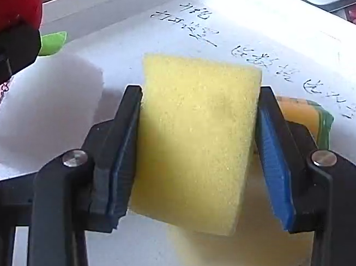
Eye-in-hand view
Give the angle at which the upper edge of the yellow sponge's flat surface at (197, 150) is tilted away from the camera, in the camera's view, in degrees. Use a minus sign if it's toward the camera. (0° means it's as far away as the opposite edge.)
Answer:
-5
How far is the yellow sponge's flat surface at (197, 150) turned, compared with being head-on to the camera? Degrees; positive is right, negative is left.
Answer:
-6
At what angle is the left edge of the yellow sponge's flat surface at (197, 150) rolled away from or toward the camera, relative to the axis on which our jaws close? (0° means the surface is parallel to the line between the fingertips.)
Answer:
Away by 6 degrees.
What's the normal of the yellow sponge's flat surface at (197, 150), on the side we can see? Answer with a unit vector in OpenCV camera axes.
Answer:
(-0.16, 0.04, -0.99)
